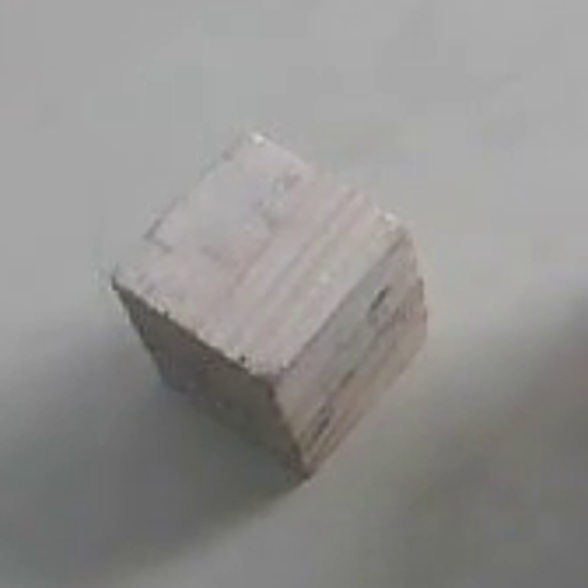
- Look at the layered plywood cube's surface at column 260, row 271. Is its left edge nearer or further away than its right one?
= further away
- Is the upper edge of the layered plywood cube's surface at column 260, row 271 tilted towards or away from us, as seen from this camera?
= away
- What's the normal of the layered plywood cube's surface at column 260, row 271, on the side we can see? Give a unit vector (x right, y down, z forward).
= (-0.17, -0.51, -0.84)
